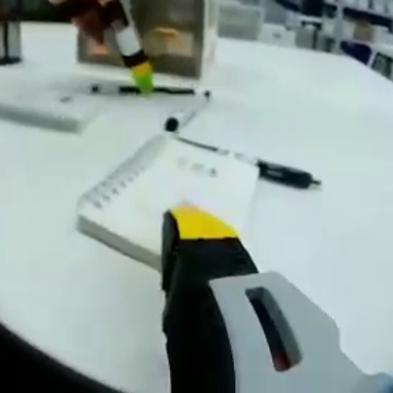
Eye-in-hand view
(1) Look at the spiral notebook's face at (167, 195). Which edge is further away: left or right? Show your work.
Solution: Normal (right, down, forward): (0.22, -0.76, -0.60)
Result: right
